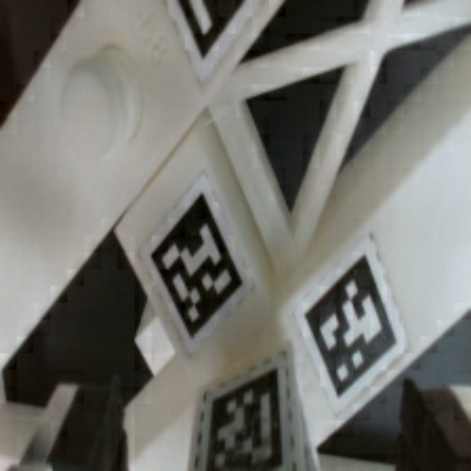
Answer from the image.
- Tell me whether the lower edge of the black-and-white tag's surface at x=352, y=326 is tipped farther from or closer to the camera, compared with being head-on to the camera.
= farther from the camera
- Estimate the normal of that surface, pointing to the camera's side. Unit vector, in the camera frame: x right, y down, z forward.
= x=-0.07, y=0.35, z=-0.93
